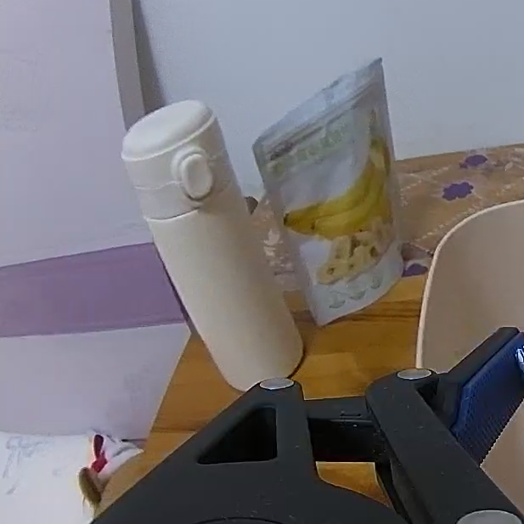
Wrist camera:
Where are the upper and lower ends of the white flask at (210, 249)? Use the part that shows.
(163, 107) and (272, 385)
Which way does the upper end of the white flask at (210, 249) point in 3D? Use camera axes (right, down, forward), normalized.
(-0.31, -0.80, -0.52)
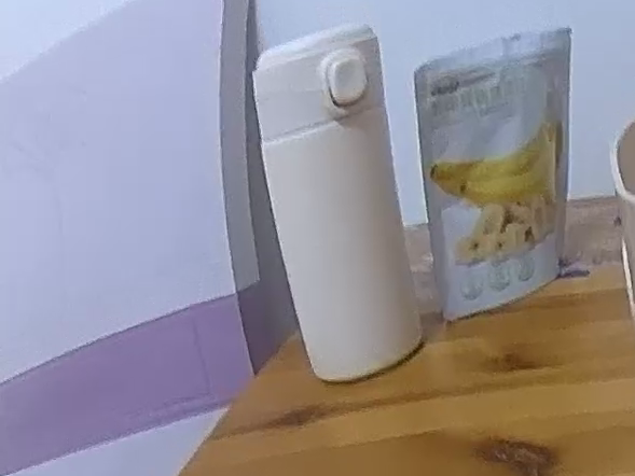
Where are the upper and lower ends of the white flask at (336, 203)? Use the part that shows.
(319, 32) and (368, 374)
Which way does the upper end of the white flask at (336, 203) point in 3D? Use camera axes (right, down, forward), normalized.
(-0.24, -0.94, -0.26)
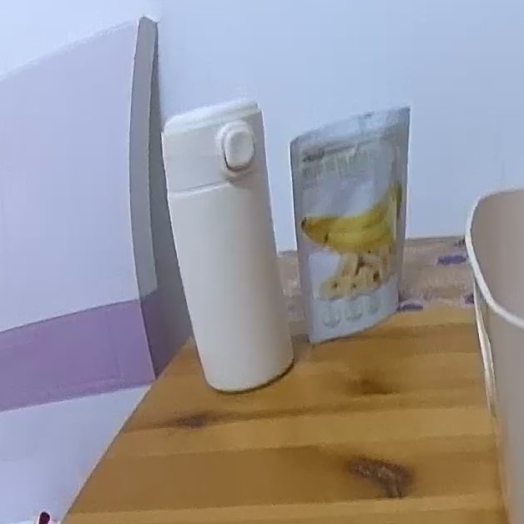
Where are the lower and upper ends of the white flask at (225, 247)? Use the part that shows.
(252, 388) and (210, 106)
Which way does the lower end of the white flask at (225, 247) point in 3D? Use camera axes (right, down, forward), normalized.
(0.17, 0.93, 0.32)
